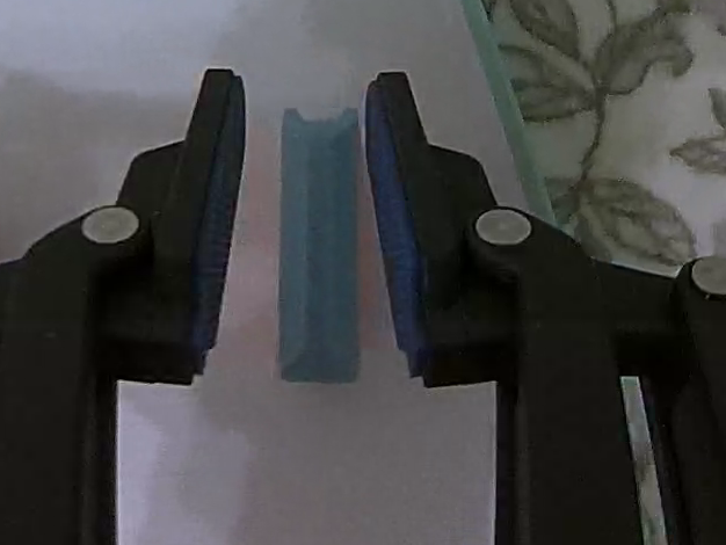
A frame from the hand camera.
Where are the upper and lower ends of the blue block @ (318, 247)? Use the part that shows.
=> (319, 110) and (316, 383)
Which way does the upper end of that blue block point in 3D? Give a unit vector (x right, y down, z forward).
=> x=-0.01, y=-1.00, z=0.07
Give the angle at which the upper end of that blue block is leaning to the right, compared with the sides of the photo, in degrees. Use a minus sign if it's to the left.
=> 1
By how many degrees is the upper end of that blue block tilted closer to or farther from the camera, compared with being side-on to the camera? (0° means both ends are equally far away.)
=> 6° farther from the camera
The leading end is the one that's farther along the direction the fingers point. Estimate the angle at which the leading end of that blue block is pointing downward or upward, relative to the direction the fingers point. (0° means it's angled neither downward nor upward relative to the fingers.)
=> 42° upward
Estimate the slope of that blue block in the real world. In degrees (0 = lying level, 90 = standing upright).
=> 1°
